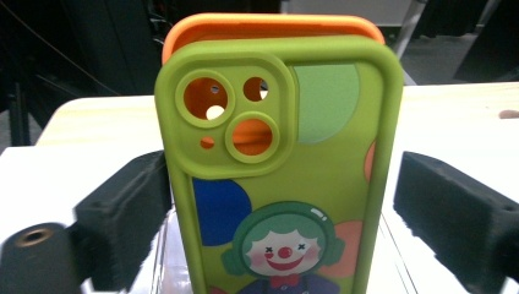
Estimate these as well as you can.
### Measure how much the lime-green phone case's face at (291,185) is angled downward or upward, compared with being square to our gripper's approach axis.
Downward by 4 deg

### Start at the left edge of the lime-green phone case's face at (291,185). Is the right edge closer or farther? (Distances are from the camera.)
Farther

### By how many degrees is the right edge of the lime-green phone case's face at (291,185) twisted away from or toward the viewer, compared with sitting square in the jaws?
Away from the viewer by 4 deg

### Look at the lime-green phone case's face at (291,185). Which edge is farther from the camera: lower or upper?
The lower edge

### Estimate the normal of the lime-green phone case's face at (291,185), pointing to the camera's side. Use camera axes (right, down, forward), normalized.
(0.07, 0.36, -0.93)

